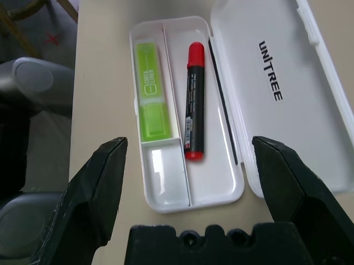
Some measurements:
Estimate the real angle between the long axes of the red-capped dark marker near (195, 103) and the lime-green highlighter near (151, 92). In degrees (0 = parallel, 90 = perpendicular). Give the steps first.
Ends: upper (196, 42); lower (194, 160)
Axis, lower to upper (right, down, forward): [0.04, -0.96, 0.28]
Other ends: upper (145, 41); lower (156, 140)
Other axis, lower to upper: [-0.14, -0.95, 0.27]
Result: 10 degrees

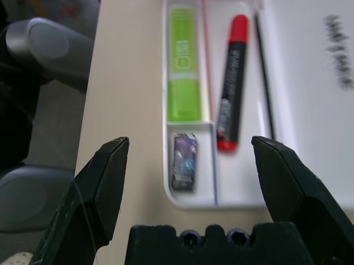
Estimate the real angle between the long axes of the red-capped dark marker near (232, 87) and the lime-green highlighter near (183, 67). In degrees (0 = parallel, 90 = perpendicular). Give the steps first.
Ends: upper (240, 15); lower (225, 151)
Axis, lower to upper (right, down, forward): [0.16, -0.96, 0.24]
Other ends: upper (181, 6); lower (185, 121)
Other axis, lower to upper: [-0.02, -0.97, 0.24]
Result: 11 degrees

